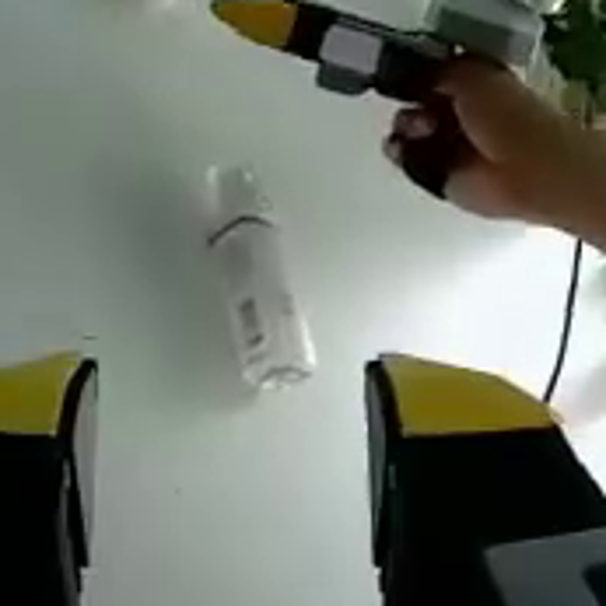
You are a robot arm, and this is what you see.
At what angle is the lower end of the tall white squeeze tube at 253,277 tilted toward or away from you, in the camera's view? 30° toward me.
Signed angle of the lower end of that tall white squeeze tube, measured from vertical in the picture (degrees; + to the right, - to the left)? 14
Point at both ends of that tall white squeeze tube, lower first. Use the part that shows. 282,387 and 225,166
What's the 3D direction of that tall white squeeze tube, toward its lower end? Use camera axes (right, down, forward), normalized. (0.25, 0.86, -0.44)
